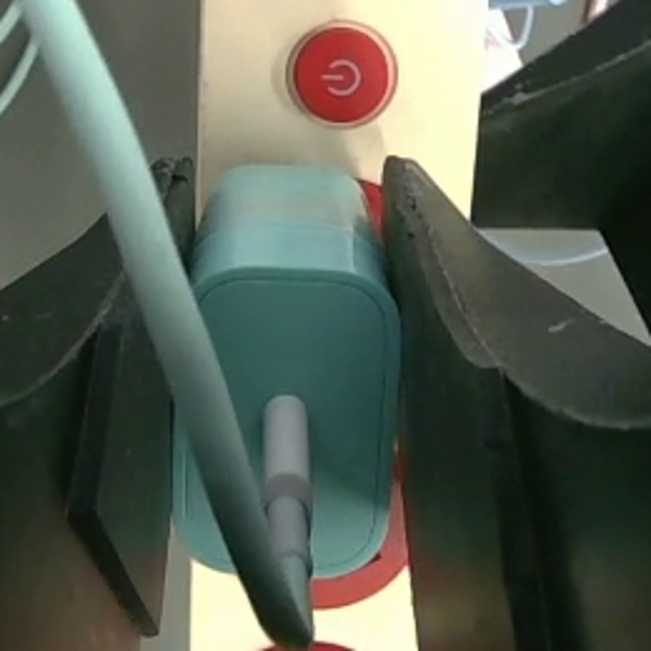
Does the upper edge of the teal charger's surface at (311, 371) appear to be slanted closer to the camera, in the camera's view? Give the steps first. Normal (right, down, forward): x=0.08, y=0.45, z=-0.89
Result: Yep.
